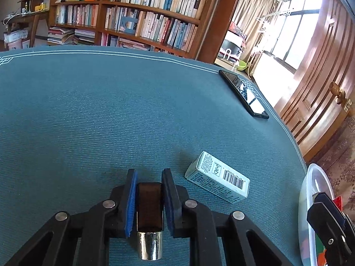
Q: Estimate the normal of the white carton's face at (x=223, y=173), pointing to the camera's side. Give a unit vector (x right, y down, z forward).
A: (0.36, -0.60, -0.71)
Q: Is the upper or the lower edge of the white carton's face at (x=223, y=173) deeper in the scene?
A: The upper edge
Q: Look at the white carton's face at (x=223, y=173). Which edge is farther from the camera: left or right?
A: The right edge
